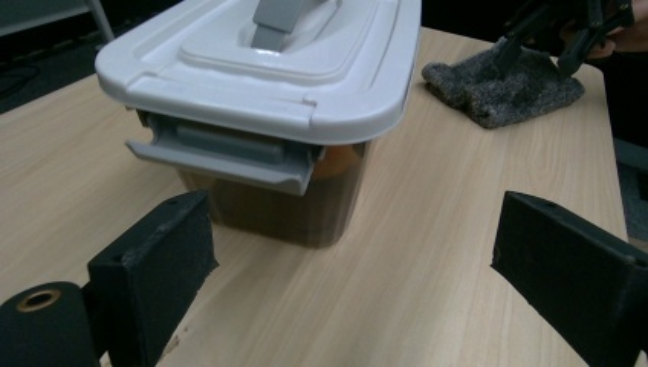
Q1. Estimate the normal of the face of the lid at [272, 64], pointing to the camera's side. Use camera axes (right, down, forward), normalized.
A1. x=0.03, y=-0.70, z=-0.72

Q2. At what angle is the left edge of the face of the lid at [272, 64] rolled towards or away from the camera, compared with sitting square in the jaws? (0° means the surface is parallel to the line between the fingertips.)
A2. Towards by 2 deg

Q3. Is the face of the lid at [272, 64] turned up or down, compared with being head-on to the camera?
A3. Up

